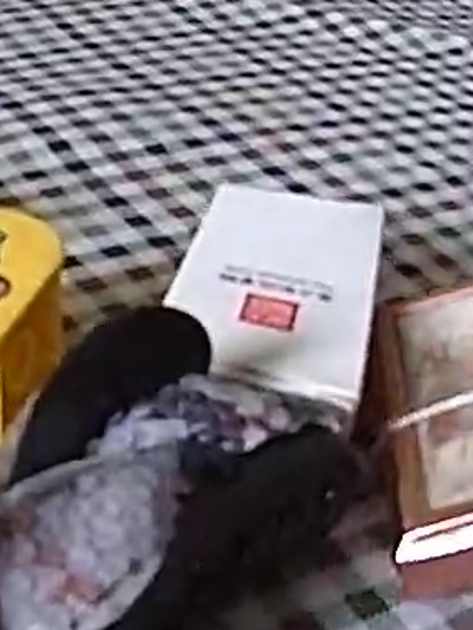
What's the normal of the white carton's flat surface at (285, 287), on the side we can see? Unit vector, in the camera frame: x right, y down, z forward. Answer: x=0.09, y=-0.82, z=-0.56
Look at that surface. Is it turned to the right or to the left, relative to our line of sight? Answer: to the right
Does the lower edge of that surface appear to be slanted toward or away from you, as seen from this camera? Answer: toward me
